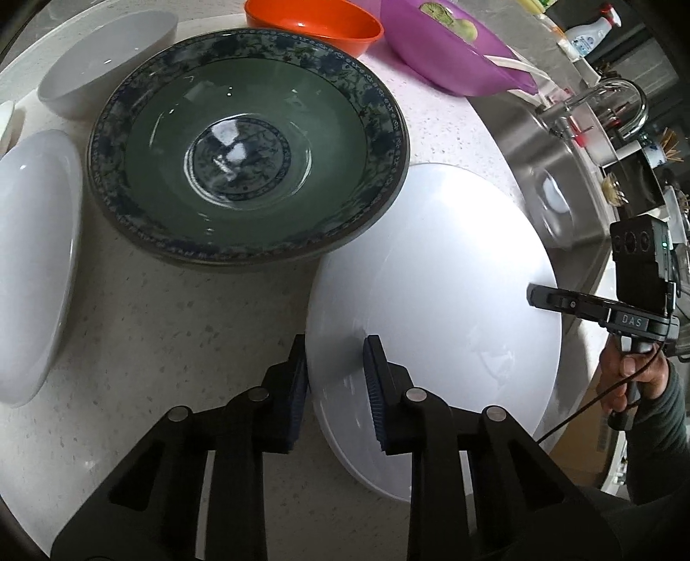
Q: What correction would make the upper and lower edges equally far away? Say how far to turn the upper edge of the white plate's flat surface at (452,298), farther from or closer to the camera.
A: turn it 6 degrees closer to the camera
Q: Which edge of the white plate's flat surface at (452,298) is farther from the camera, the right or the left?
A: right
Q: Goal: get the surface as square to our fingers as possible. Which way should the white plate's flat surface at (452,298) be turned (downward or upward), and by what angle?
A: turn it 24 degrees down
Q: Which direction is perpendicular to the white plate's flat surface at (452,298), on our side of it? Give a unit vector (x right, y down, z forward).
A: x=0.34, y=-0.13, z=-0.93
